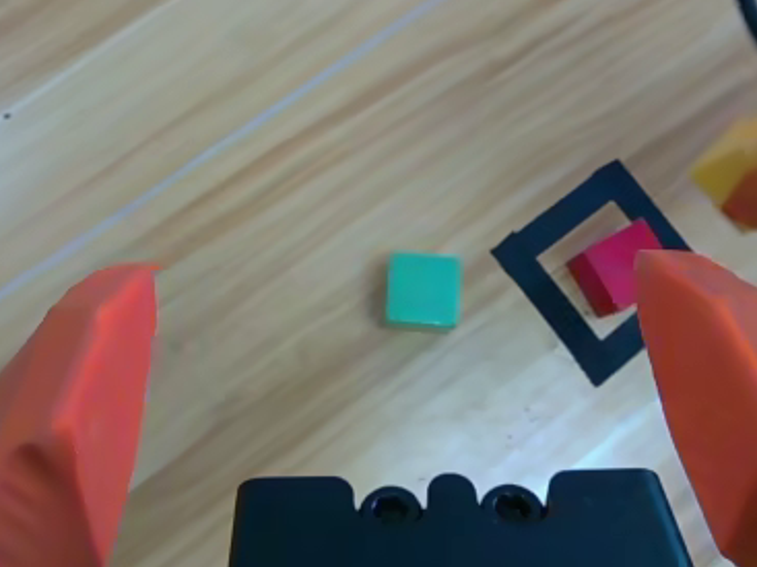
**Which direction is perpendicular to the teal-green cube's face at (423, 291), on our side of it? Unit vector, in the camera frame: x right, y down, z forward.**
[0.05, -0.16, -0.99]

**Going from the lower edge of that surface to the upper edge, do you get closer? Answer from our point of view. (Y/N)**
N

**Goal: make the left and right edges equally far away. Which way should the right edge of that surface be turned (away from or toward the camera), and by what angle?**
Turn it toward the camera by 6 deg

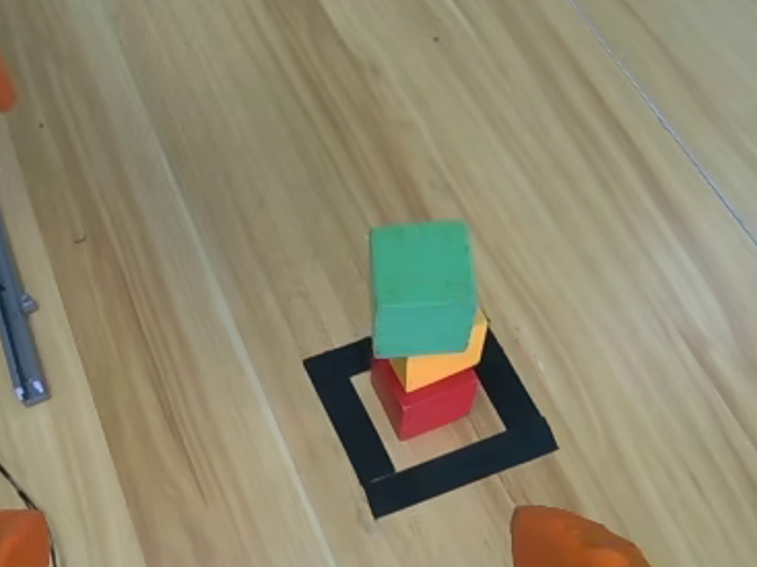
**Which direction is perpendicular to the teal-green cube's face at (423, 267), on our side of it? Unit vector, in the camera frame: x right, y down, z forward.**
[-0.01, -0.57, -0.82]

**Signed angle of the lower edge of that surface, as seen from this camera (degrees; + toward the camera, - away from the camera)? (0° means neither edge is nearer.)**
36

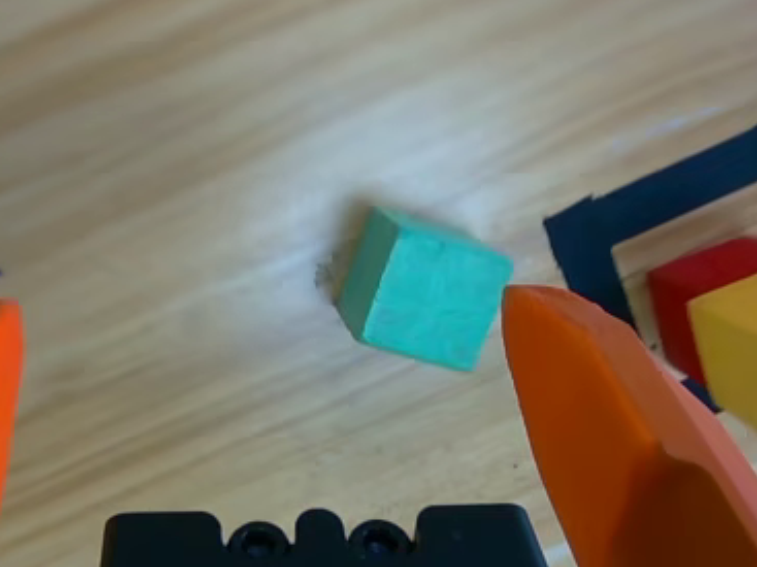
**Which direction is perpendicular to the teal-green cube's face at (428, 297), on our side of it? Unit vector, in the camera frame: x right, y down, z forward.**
[0.23, 0.23, -0.95]

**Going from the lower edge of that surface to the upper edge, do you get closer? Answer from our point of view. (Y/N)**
Y

